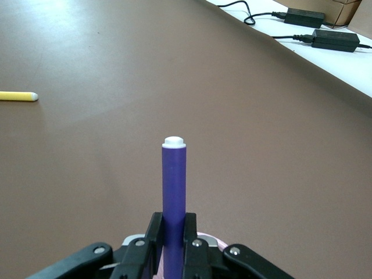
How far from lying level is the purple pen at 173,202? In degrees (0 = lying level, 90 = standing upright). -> 49°
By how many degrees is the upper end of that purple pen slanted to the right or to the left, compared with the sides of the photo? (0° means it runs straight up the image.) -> 0°
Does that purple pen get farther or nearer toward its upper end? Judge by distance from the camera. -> nearer
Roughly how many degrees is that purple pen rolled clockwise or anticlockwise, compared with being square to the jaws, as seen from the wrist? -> 2° clockwise
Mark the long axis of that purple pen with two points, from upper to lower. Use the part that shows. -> 173,136 and 173,278
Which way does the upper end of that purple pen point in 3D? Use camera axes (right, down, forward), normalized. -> x=0.01, y=-0.99, z=-0.15
